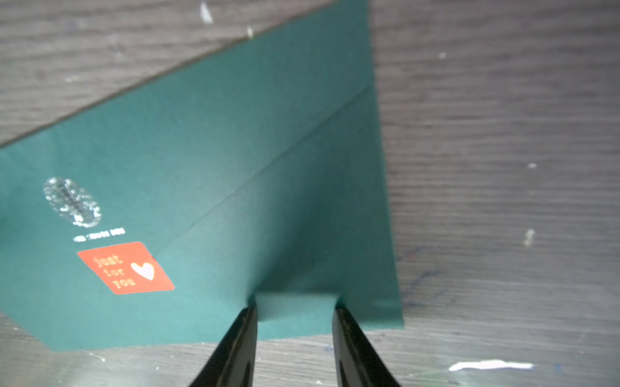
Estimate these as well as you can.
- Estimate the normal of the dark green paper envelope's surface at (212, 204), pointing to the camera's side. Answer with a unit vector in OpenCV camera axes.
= x=-0.07, y=0.48, z=-0.87
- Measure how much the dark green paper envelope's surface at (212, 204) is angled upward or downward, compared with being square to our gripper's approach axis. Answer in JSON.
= {"direction": "down", "degrees": 3}
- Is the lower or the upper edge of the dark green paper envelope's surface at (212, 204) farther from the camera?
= Lower
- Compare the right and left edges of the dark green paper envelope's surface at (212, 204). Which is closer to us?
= Right
